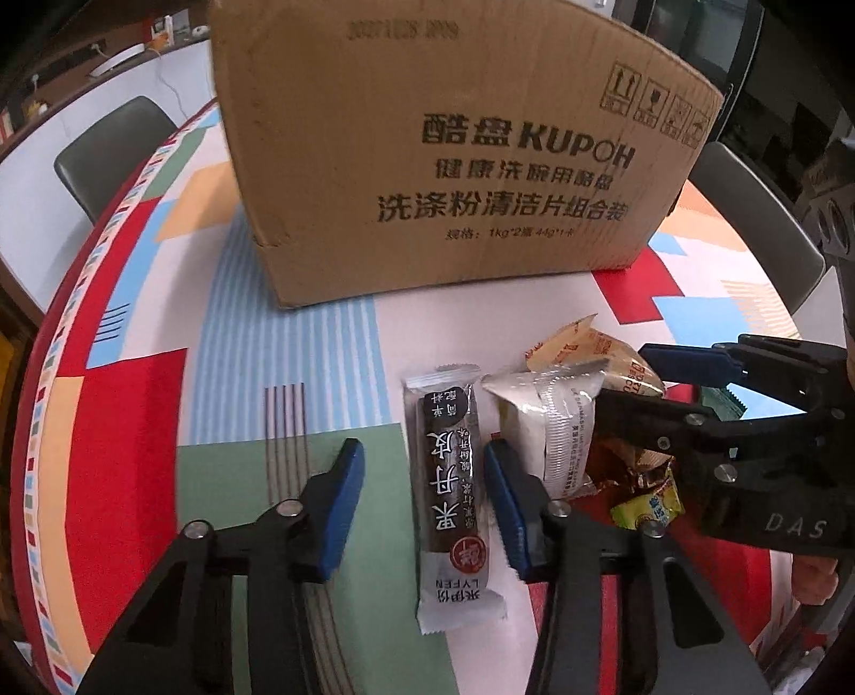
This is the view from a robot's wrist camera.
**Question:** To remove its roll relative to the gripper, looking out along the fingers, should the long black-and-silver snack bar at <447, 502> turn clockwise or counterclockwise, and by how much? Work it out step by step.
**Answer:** Ends: upper <436, 369>; lower <457, 632>
Axis, lower to upper (right, down, forward): x=-0.07, y=-0.86, z=0.50
Fingers: x=-0.02, y=-0.22, z=0.98
Result: turn it 5 degrees CW

